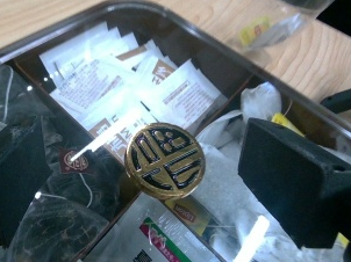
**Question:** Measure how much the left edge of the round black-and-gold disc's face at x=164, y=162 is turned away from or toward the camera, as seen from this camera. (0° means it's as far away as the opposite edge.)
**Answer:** Toward by 14 degrees.

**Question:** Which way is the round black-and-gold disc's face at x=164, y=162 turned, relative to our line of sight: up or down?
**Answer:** Up.

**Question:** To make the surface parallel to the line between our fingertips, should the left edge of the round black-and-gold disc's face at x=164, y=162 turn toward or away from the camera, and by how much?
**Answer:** Turn it away from the camera by 4 degrees.

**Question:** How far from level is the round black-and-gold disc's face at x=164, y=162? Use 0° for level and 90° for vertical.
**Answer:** 2 degrees.

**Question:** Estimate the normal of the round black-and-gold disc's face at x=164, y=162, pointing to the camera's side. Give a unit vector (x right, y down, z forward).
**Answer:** (0.25, -0.51, -0.82)

